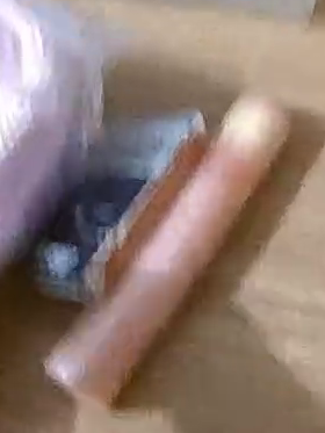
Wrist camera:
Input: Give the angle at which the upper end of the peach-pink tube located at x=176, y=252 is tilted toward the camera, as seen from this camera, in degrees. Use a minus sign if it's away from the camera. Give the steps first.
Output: Ends: upper x=276, y=105; lower x=73, y=395
Axis, lower to upper (right, down, forward): x=0.53, y=-0.74, z=0.41
Result: -24
